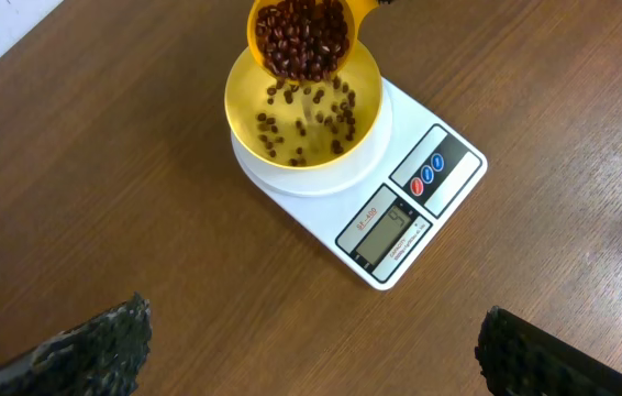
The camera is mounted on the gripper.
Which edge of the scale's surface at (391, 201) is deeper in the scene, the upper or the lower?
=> upper
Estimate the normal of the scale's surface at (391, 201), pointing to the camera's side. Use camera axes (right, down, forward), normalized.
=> [-0.02, -0.16, -0.99]
